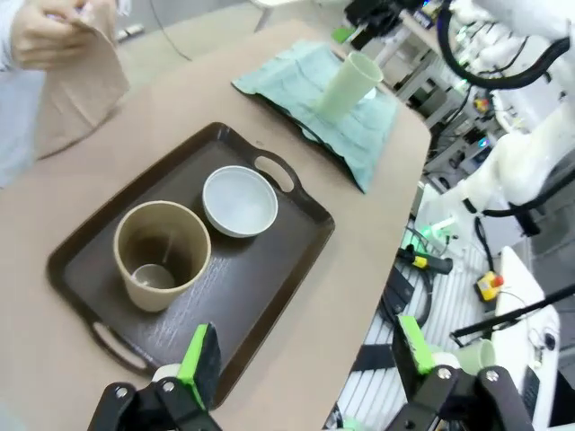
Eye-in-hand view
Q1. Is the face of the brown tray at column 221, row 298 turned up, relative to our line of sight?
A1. yes

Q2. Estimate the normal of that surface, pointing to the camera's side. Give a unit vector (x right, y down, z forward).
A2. (0.45, -0.44, -0.78)

